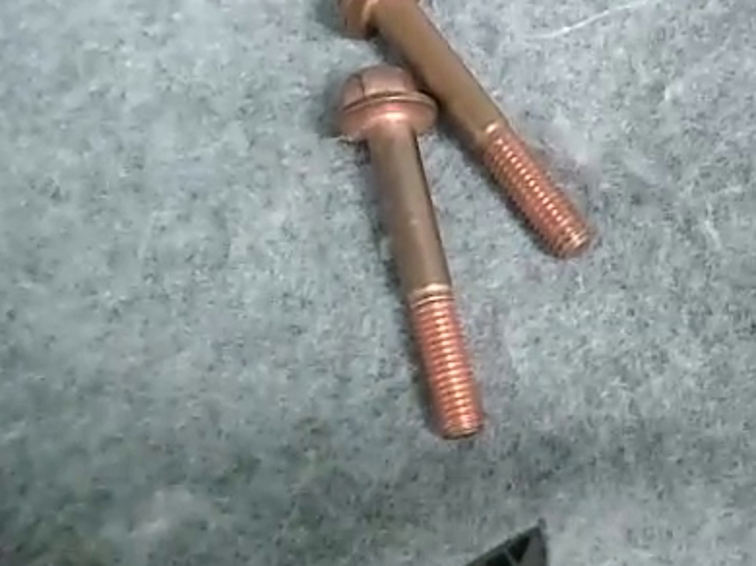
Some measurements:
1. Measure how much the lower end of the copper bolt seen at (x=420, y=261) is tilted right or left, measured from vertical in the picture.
Right by 14 degrees.
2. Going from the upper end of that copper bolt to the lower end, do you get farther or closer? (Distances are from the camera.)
Closer.
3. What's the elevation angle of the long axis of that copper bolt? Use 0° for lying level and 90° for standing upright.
4 degrees.
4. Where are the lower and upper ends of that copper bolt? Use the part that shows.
(x=462, y=437) and (x=372, y=67)
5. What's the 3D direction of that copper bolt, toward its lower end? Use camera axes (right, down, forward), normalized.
(0.20, 0.94, -0.28)
